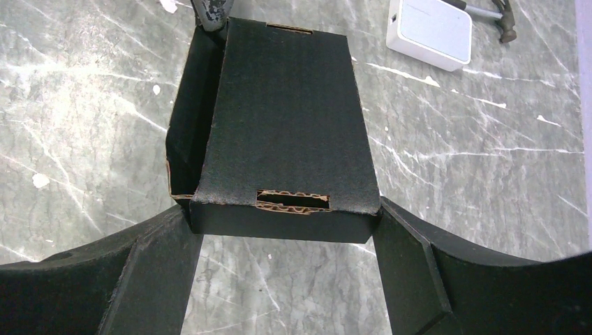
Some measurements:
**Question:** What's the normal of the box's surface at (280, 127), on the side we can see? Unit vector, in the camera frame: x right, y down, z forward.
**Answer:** (0.17, -0.56, -0.81)

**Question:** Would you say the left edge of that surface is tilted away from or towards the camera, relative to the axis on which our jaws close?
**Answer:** towards the camera

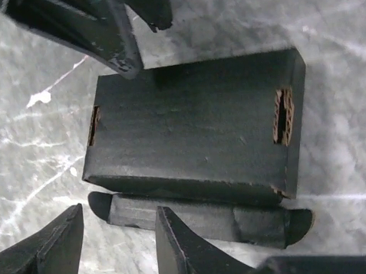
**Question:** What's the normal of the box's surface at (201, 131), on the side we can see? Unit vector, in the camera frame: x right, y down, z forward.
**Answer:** (-0.40, -0.24, -0.88)

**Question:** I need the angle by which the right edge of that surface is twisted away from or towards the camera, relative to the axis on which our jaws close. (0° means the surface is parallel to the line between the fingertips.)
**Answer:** towards the camera by 32 deg

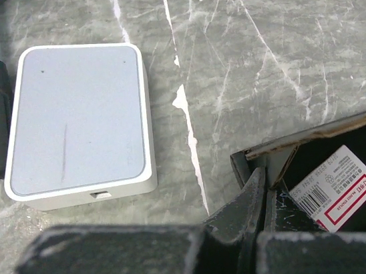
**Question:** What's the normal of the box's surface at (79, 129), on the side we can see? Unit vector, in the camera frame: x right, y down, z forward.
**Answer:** (-0.07, -0.45, -0.89)

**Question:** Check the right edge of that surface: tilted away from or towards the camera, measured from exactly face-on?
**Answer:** towards the camera

